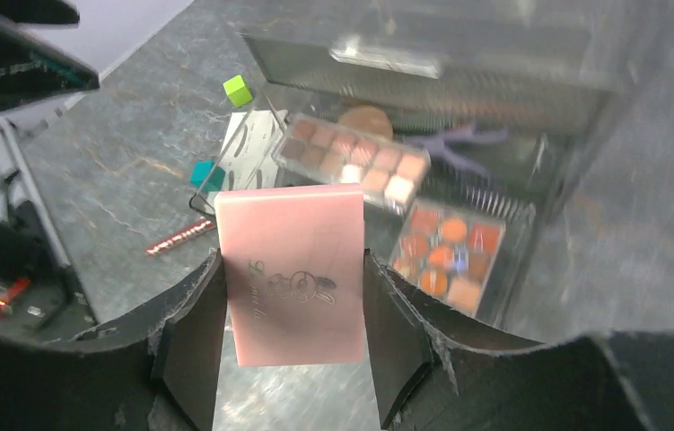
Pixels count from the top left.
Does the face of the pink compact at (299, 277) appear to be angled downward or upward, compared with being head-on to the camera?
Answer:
downward
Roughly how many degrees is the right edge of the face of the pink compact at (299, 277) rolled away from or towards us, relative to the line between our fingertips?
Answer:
0 degrees
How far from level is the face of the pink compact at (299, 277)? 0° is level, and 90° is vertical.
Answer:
48 degrees
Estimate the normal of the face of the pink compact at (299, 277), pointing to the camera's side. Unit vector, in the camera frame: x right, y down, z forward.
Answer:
x=0.09, y=0.31, z=-0.95
